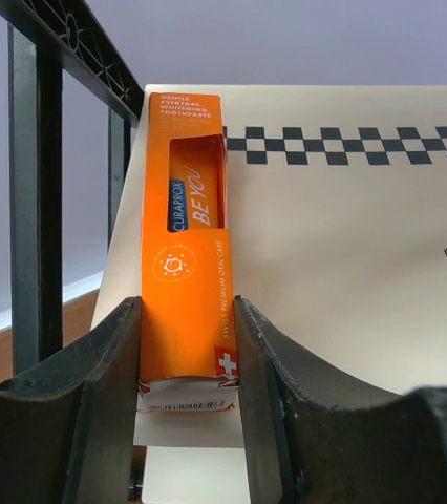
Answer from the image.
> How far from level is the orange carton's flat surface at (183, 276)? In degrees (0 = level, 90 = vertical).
4°
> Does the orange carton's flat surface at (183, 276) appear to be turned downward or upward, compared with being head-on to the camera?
up
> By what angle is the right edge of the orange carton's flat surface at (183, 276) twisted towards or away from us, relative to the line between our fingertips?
1° away
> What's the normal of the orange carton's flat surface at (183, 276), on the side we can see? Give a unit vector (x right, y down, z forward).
[0.07, -0.58, -0.81]
